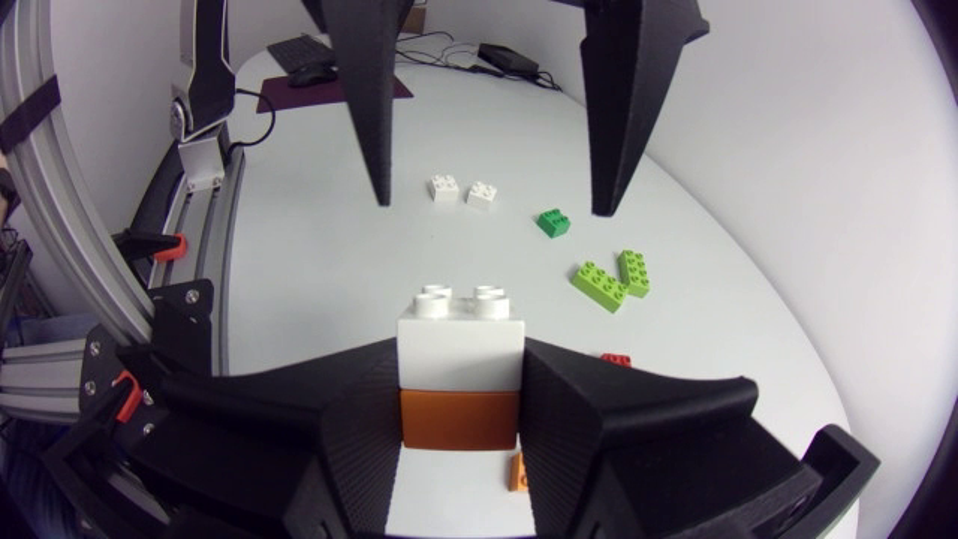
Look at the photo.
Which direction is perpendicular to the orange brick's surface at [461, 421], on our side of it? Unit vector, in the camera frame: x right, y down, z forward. x=0.04, y=0.15, z=-0.99
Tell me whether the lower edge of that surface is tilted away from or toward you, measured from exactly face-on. away from me
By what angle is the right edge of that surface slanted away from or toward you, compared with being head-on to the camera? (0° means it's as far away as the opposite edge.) 0 degrees
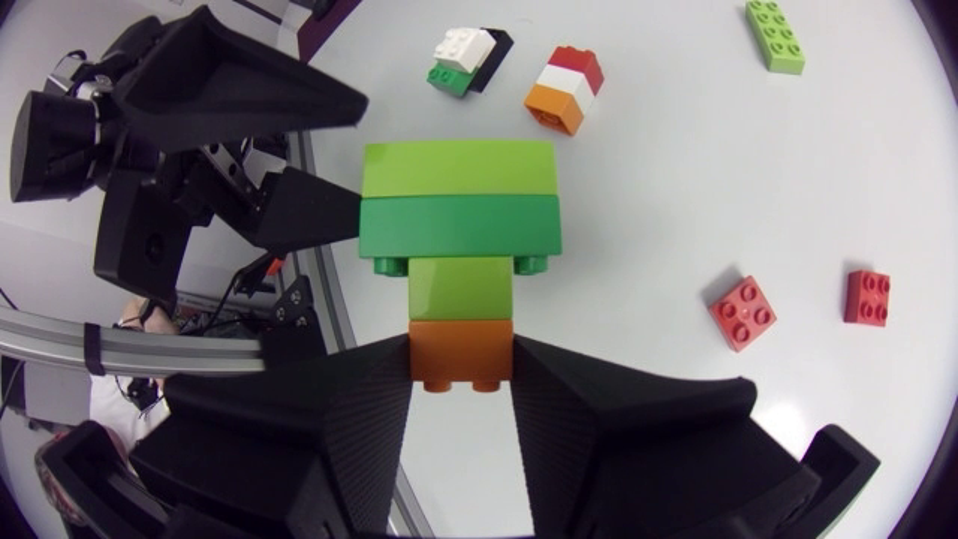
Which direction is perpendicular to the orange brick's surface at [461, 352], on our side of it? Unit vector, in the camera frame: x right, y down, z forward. x=0.01, y=0.02, z=-1.00
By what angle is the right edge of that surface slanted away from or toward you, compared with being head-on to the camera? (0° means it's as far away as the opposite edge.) 3 degrees toward me
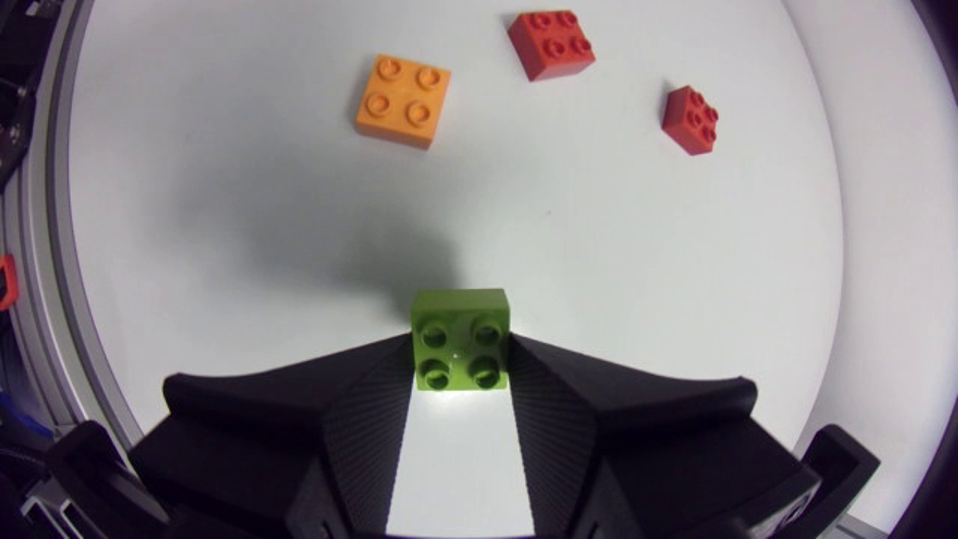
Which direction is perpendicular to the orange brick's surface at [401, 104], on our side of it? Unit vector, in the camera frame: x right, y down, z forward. x=0.25, y=0.12, z=-0.96
